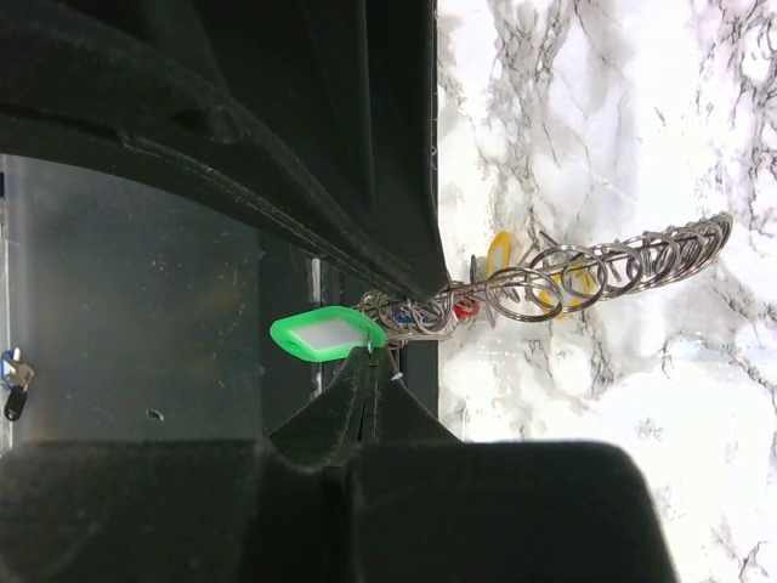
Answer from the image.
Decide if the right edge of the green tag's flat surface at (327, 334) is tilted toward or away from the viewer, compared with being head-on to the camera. toward
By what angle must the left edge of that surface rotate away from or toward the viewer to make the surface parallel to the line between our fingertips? turn it 22° toward the viewer
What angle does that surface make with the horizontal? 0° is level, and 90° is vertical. 42°
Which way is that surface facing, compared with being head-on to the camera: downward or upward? down
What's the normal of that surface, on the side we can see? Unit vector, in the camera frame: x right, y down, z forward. (-0.37, 0.68, -0.63)
